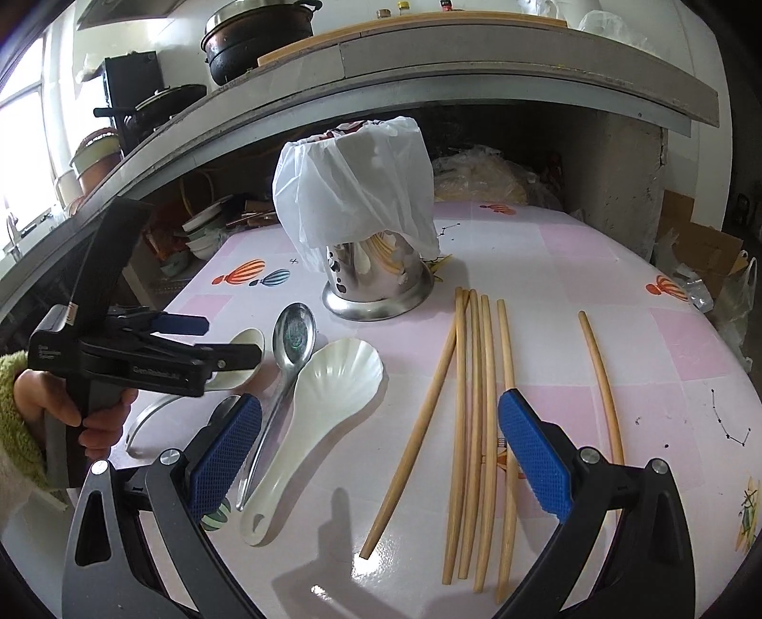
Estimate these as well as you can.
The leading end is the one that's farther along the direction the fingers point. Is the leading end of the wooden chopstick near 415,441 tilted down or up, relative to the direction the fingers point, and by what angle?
28° up

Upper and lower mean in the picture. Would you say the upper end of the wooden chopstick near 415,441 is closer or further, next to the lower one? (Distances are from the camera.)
Further

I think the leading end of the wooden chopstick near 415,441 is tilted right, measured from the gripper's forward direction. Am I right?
Yes

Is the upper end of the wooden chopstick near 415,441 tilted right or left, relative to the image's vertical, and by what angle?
22° right

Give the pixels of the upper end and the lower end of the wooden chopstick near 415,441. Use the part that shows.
458,317 and 363,558

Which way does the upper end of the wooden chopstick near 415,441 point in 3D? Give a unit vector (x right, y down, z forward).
x=0.38, y=-0.62, z=0.69

